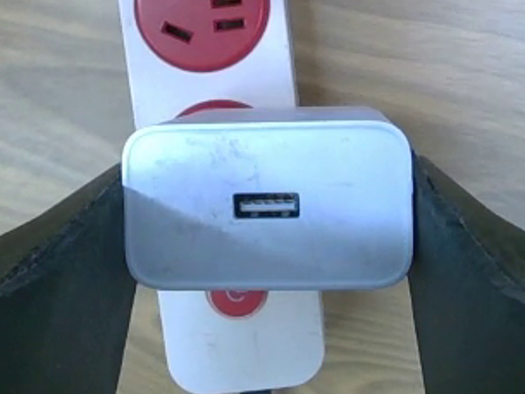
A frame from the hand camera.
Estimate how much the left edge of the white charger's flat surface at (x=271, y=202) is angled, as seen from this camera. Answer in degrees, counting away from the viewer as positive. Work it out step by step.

Normal (right, down, forward): x=-0.12, y=0.20, z=-0.97
Result: 6

